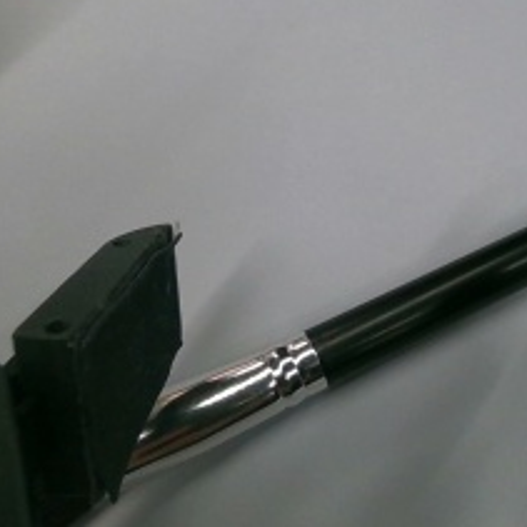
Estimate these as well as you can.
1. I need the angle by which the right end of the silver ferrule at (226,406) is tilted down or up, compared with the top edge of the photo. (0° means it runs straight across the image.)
Up by 28°.
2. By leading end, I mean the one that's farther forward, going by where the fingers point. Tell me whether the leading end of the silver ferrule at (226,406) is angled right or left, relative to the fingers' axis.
Right.
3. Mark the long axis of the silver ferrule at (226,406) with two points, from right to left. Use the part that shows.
(318,358) and (124,460)
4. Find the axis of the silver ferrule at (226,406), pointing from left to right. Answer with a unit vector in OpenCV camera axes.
[0.90, -0.43, 0.06]
